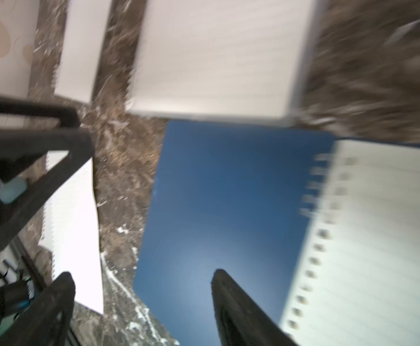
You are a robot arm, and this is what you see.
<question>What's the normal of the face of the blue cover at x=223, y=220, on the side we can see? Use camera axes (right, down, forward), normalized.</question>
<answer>x=-0.39, y=-0.04, z=-0.92</answer>
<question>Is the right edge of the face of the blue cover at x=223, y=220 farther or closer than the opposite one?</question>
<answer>closer</answer>
